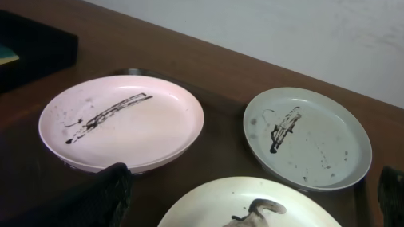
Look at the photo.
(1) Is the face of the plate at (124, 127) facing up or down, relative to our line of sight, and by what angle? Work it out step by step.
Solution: Normal (right, down, forward): x=0.14, y=-0.78, z=-0.61
Result: Up by 49 deg.
